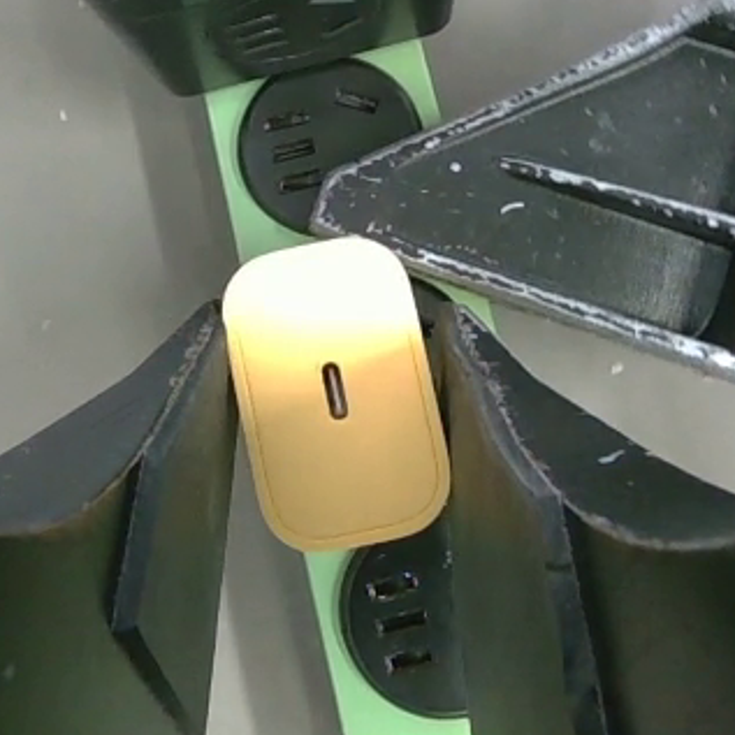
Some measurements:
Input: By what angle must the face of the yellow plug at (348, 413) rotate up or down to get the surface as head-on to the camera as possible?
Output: Turn it 5° up
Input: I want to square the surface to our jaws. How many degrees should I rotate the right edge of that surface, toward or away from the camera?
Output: Turn it 1° toward the camera
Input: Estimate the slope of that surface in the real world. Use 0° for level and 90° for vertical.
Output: 24°
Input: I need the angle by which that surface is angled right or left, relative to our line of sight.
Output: 1° right
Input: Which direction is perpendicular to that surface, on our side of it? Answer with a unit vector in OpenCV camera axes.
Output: (0.03, 0.03, -1.00)
